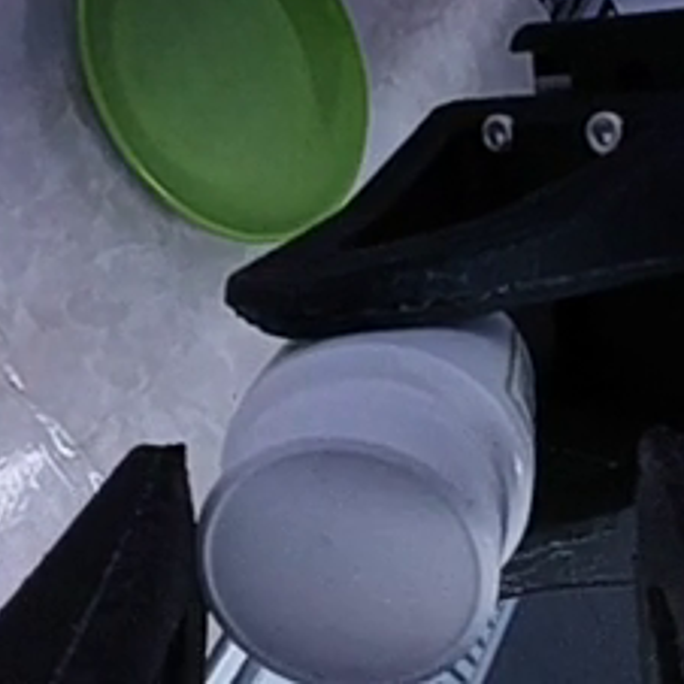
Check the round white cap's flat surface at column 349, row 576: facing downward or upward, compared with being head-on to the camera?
down

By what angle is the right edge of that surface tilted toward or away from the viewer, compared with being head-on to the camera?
9° toward

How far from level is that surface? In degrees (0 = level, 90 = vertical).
60°

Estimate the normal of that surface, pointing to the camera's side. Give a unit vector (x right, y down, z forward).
x=-0.15, y=0.24, z=-0.96

